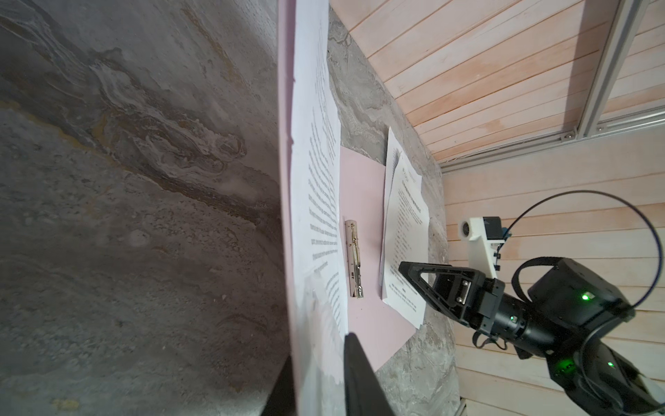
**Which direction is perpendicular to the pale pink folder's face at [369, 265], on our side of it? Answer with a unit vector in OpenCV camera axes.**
(0.79, -0.15, -0.59)

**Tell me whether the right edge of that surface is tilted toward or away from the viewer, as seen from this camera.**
away from the viewer

